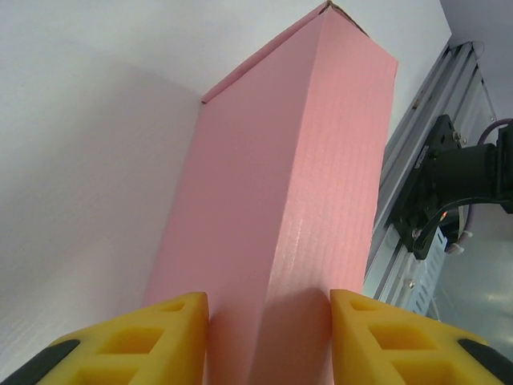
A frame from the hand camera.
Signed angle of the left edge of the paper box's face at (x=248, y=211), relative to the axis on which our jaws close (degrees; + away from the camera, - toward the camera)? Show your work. Normal (right, down, forward): x=-0.81, y=-0.33, z=-0.49
Line between the fingertips: x=1.00, y=0.00, z=-0.01
Result: 53
